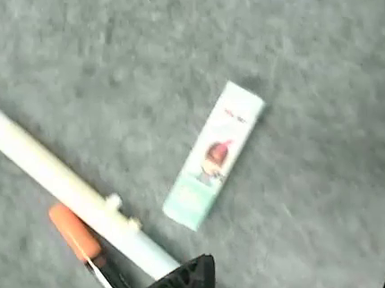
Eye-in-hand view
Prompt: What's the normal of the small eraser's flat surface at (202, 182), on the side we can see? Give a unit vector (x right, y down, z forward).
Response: [-0.10, 0.04, -0.99]

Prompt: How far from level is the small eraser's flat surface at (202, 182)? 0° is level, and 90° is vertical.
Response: 5°

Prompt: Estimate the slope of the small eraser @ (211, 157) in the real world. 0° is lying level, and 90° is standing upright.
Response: 0°

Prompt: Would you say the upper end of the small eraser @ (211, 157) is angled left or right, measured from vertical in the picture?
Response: Right

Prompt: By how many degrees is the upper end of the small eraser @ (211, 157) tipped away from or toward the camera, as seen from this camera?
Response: Toward by 2°

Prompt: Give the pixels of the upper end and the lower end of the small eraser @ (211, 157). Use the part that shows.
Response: (245, 89) and (179, 223)

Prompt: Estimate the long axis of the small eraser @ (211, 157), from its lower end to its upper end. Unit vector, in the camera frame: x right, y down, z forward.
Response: [0.44, -0.90, -0.02]

